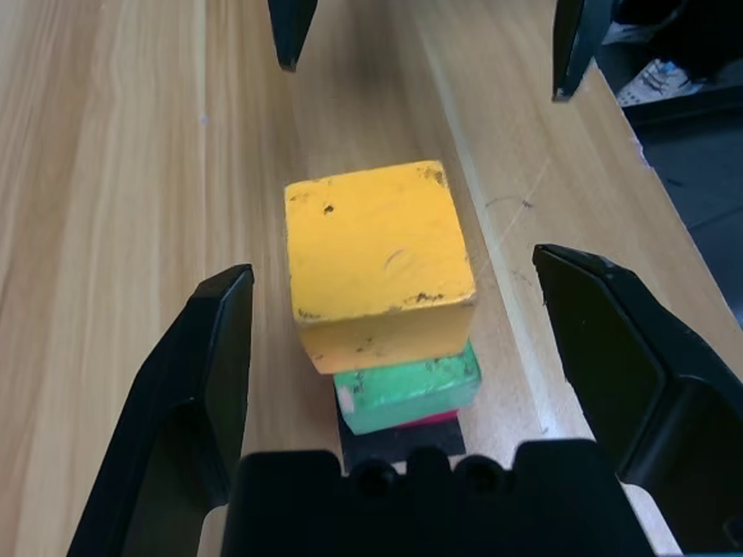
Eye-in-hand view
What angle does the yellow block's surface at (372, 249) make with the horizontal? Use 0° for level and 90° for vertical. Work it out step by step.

Normal (right, down, forward): [-0.05, -0.41, -0.91]
Up: [-0.05, -0.41, -0.91]
Result: 0°.

